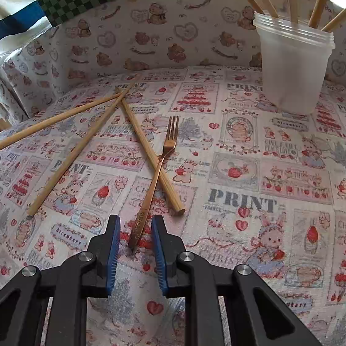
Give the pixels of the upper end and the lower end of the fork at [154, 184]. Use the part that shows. [178, 116] and [128, 250]
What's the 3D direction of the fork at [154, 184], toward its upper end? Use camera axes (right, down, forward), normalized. (0.25, -0.79, 0.56)
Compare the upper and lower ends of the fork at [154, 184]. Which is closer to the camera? the lower end
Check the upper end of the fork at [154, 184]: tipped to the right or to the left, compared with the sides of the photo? to the right
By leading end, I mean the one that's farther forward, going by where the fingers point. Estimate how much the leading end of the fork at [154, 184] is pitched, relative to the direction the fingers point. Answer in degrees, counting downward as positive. -43
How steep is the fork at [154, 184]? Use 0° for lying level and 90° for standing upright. 1°
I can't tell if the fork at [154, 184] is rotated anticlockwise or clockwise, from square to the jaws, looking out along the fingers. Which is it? clockwise
